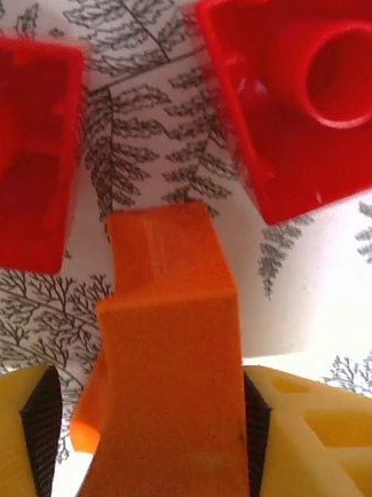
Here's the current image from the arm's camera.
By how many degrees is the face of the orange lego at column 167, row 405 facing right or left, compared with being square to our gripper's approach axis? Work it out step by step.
Normal (right, down, forward): [0.16, 0.33, -0.93]
Fingers: [-0.09, -0.49, 0.87]
Result: 4 deg right
